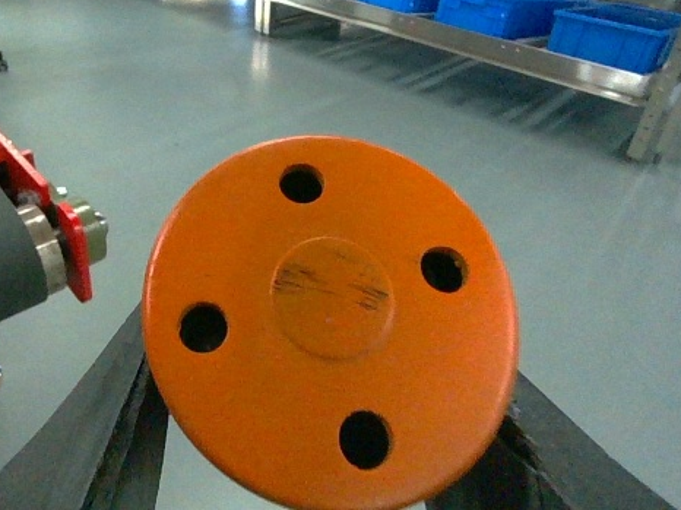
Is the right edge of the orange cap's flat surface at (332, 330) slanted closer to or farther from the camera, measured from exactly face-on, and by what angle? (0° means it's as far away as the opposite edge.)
7° farther.

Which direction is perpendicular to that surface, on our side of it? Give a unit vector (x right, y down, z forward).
[0.13, -0.11, -0.98]

